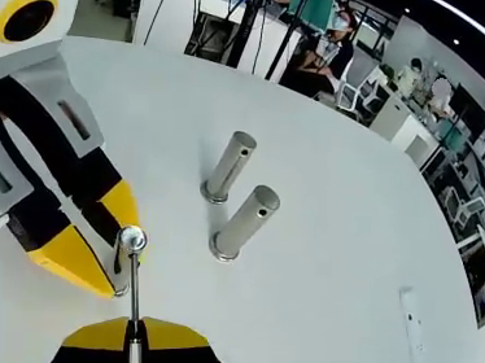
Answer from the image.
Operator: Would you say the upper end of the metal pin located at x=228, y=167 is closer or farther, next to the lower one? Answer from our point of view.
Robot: closer
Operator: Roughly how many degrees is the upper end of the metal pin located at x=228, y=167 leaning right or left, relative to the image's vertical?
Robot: right by 31 deg
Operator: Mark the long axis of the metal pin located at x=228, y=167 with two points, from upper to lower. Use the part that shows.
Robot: x=248, y=134 and x=208, y=200
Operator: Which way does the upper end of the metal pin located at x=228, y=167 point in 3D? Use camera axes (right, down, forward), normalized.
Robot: x=0.47, y=-0.65, z=-0.59
